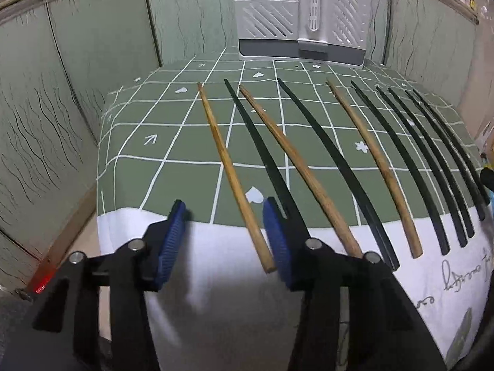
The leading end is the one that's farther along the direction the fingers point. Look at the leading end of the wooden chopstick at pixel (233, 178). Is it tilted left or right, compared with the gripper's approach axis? Left
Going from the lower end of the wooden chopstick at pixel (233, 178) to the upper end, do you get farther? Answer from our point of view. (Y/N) Y
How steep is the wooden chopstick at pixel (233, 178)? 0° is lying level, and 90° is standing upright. 0 degrees
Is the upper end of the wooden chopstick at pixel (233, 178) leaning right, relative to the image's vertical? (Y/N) N
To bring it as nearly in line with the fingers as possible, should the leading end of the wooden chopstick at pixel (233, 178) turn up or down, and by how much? Turn it down by 27 degrees
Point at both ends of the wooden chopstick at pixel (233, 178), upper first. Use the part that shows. (197, 82) and (269, 272)
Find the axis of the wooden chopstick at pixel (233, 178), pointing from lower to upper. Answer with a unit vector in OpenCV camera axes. x=-0.32, y=-0.75, z=0.58
